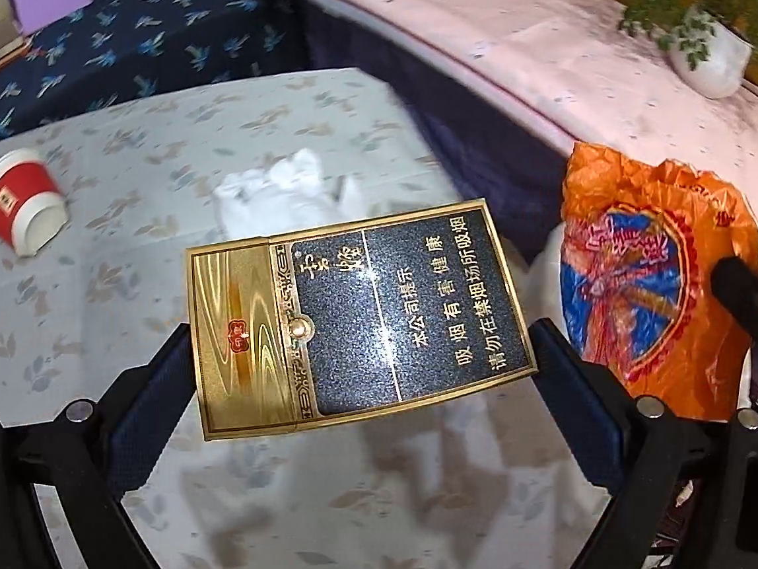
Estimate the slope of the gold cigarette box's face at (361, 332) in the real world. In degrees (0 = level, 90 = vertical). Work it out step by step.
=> Normal (right, down, forward): (0.06, -0.28, -0.96)
Up: (0.12, -0.47, -0.87)
Result: 13°.
